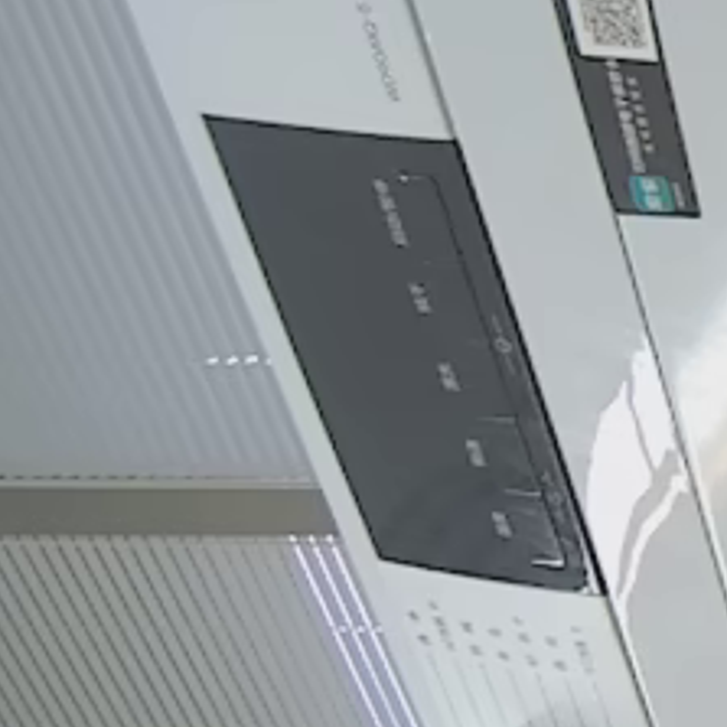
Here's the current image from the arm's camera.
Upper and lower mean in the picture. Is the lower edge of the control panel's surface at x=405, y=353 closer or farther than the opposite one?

farther

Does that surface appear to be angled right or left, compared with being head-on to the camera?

left

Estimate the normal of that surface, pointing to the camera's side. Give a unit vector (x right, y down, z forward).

x=-0.55, y=0.48, z=-0.69

